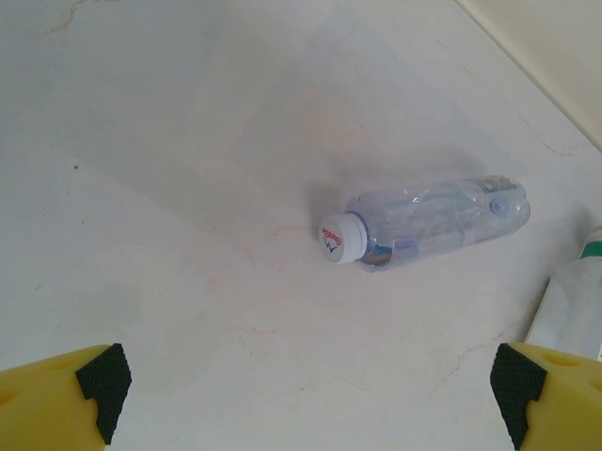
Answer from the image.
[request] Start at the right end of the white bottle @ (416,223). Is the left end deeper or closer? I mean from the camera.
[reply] closer
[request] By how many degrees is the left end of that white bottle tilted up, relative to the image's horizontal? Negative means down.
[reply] -12
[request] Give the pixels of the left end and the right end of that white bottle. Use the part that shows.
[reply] (320,244) and (527,199)
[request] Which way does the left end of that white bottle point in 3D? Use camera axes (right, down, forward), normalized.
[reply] (-0.90, 0.17, -0.40)
